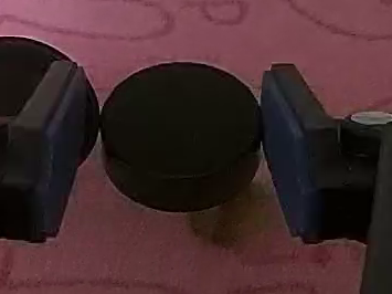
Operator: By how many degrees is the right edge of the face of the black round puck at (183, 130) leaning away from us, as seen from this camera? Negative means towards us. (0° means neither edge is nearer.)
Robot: 2
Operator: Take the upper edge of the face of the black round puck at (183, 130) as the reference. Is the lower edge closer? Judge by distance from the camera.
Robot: yes
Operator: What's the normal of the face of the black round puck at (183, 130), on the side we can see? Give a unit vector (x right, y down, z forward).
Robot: (0.03, -0.62, -0.79)
